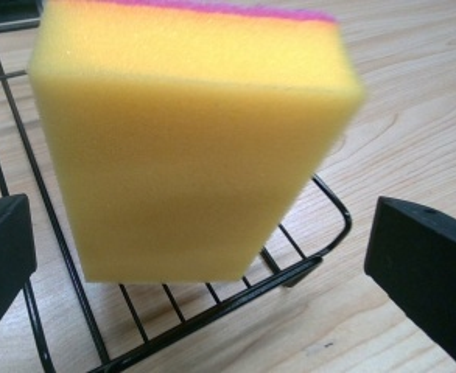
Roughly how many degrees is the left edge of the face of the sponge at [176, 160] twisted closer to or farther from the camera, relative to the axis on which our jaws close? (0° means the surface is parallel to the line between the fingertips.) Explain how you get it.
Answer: Normal (right, down, forward): x=0.16, y=0.79, z=-0.59
Line between the fingertips: x=0.98, y=0.00, z=0.18
Result: 3 deg closer.
